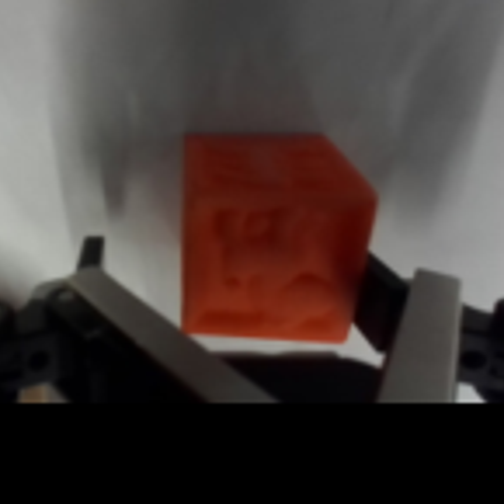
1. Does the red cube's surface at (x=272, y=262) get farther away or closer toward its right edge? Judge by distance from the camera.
Farther away
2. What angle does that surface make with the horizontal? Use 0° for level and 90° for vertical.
5 deg
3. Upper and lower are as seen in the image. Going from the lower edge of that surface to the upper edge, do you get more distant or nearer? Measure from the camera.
Nearer
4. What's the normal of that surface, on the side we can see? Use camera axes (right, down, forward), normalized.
[0.17, 0.46, -0.87]
